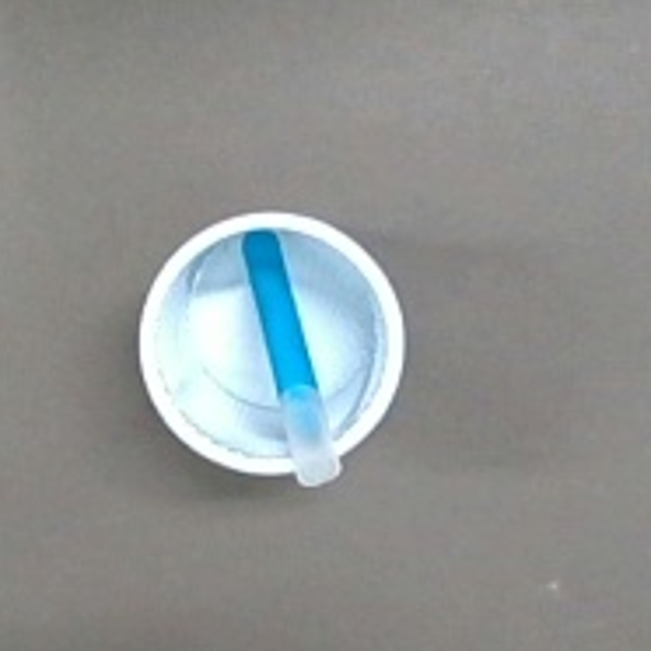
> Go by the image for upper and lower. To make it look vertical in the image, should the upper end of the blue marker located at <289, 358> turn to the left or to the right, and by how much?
Turn it right by 14 degrees
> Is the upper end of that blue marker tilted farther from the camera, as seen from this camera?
Yes
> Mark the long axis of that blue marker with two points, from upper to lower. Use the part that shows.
<257, 230> and <322, 484>
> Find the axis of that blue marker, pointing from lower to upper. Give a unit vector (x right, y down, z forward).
x=-0.19, y=-0.67, z=0.71
